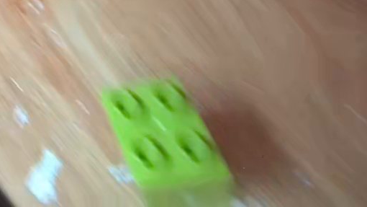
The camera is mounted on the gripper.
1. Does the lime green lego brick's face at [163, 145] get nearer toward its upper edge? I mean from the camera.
nope
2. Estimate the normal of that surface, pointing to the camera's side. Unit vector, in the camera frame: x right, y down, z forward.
[0.08, -0.41, -0.91]
